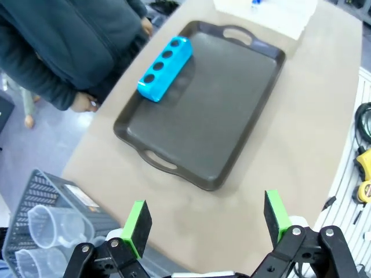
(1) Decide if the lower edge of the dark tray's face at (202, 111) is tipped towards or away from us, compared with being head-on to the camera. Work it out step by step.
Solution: Normal (right, down, forward): [-0.18, -0.29, -0.94]
Result: Towards
